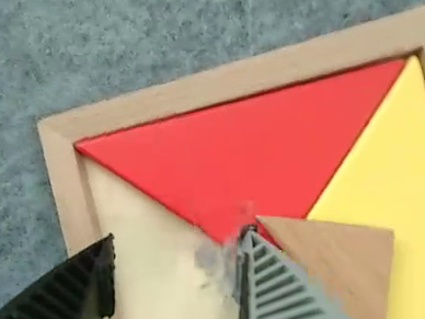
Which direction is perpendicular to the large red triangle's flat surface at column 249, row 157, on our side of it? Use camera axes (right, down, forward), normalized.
[-0.05, -0.05, -1.00]

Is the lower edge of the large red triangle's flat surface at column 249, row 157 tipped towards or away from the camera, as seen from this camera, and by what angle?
3 degrees towards

